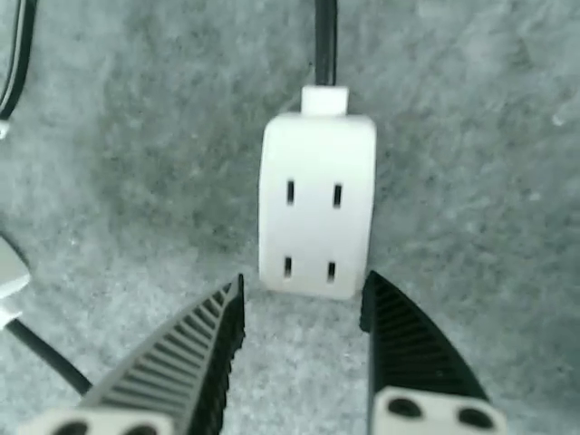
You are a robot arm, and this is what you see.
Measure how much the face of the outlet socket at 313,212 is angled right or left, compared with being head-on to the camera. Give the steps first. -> Normal (right, down, forward): (-0.19, 0.28, -0.94)
Result: 8° left.
